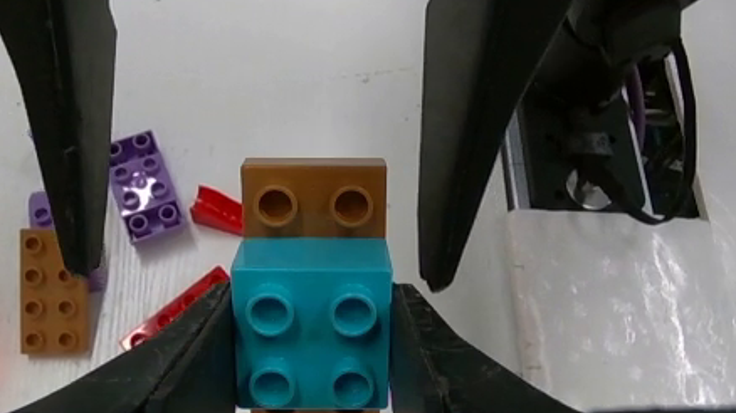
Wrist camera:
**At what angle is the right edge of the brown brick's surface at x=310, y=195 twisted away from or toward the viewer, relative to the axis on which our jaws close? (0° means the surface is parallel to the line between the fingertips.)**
0 degrees.

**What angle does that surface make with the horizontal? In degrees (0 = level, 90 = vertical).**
34 degrees.

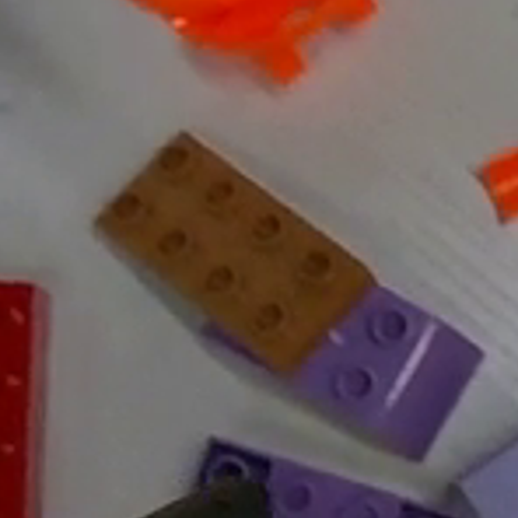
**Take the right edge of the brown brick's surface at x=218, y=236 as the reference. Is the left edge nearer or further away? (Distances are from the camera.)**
Further away.

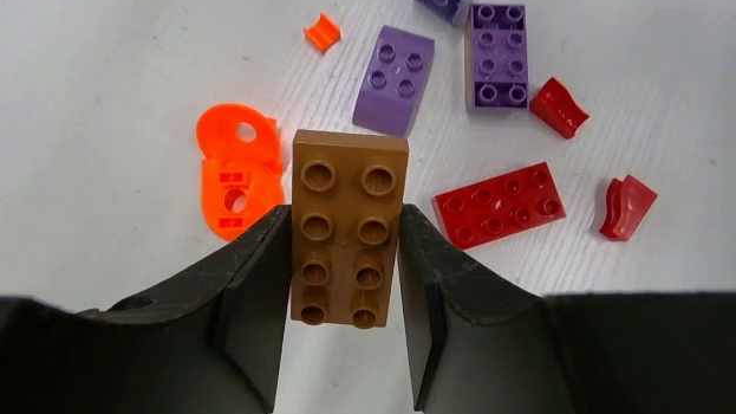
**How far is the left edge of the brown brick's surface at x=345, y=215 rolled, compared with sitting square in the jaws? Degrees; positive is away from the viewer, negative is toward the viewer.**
0

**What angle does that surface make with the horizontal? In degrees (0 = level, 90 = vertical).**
33 degrees.

